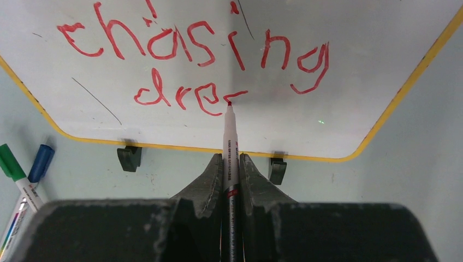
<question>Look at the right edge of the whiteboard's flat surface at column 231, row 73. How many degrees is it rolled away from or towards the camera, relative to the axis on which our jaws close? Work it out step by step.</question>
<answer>Normal (right, down, forward): [-0.06, 0.75, -0.66]
Line between the fingertips: [1.00, 0.00, -0.01]
Result: 3 degrees towards</answer>
